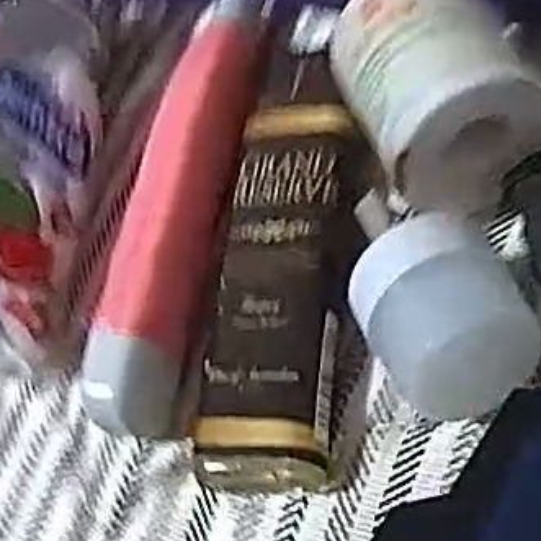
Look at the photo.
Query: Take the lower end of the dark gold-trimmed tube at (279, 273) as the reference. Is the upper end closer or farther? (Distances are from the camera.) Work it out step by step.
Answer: Ends: upper (319, 50); lower (257, 497)
Axis, lower to upper (right, down, forward): x=0.15, y=-0.88, z=0.44
Result: farther
